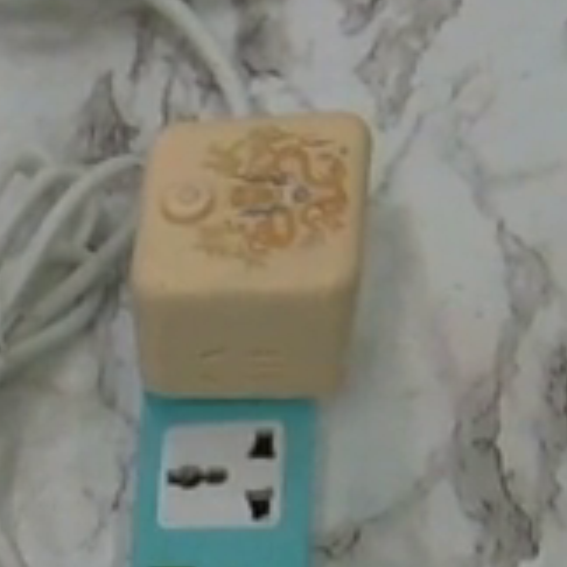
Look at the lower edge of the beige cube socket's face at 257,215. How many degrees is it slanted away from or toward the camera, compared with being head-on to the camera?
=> 35° toward
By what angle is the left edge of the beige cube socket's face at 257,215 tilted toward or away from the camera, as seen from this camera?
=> 2° away
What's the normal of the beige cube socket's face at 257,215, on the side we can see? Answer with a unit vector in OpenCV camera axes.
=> (-0.01, -0.54, -0.84)
